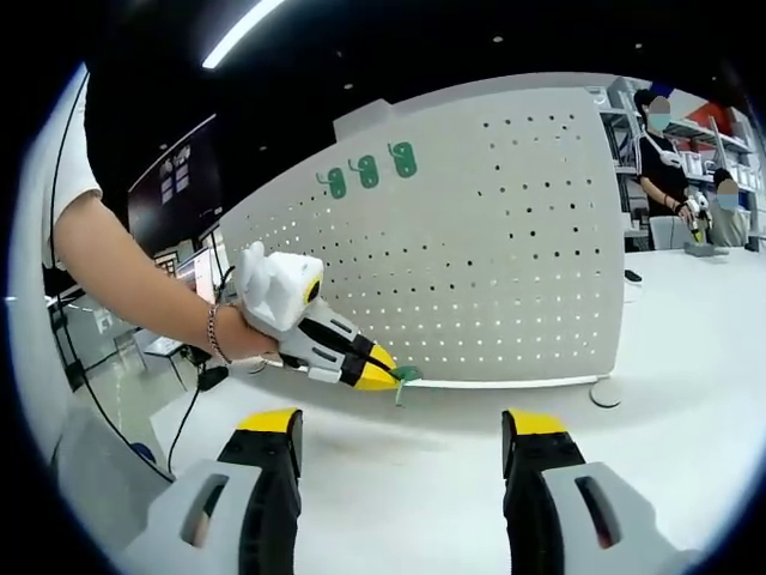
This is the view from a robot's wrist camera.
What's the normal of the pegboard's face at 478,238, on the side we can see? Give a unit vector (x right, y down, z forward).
[-0.45, 0.30, -0.84]

